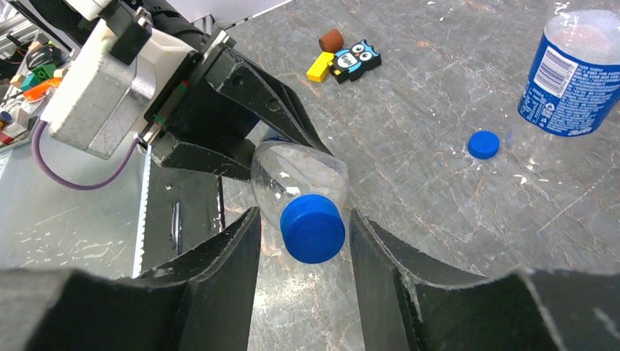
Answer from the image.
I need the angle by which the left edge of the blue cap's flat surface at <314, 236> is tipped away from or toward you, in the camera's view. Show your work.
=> Normal (right, down, forward): x=0.15, y=0.36, z=-0.92
Result: Toward by 11°.
